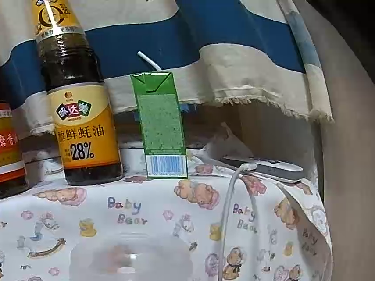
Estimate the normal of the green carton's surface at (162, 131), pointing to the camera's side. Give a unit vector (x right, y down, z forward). (0.10, 0.01, -0.99)
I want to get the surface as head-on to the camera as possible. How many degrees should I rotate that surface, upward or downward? Turn it 1 deg down.
